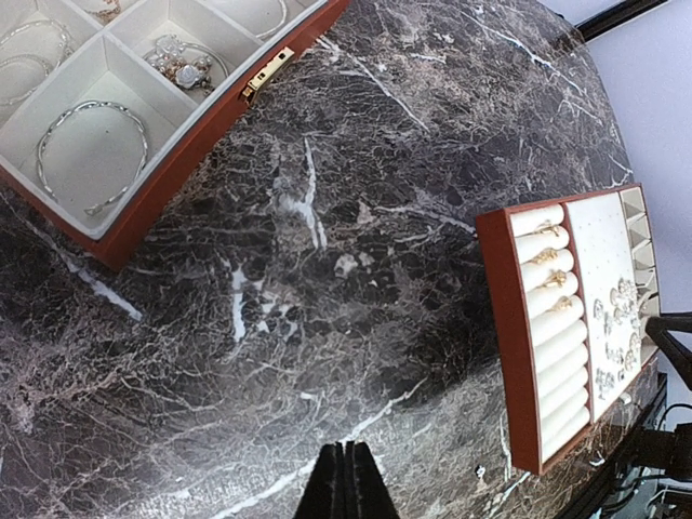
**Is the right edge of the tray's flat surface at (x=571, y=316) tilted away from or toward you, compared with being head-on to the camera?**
away from me

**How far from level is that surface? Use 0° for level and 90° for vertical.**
6 degrees

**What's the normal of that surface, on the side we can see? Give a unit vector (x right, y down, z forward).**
[0.38, -0.09, -0.92]

